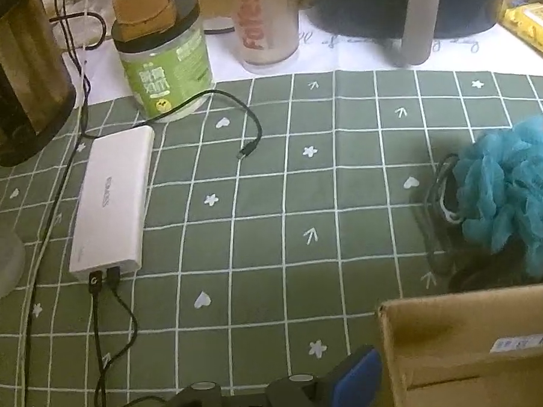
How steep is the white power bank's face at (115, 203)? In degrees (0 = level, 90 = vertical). 2 degrees.
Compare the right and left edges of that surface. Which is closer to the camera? Right.
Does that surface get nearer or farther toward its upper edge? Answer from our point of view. Farther.
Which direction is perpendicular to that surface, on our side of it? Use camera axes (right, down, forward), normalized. x=-0.14, y=-0.57, z=-0.81
